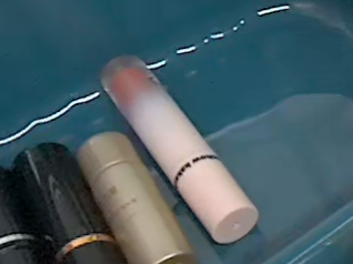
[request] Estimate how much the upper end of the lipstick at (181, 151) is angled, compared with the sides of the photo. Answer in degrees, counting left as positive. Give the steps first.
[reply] Ends: upper (114, 59); lower (243, 236)
Result: 36
